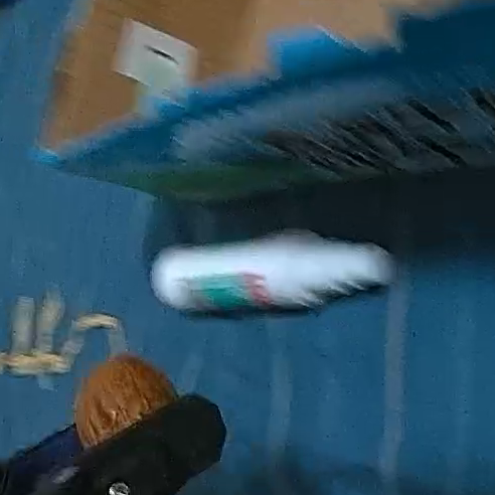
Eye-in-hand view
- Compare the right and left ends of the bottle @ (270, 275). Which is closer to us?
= right
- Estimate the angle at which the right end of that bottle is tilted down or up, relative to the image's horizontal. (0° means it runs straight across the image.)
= up by 6°
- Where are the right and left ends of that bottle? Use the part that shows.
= (392, 265) and (150, 288)
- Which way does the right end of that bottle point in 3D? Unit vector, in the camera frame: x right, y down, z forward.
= x=0.77, y=-0.08, z=-0.64
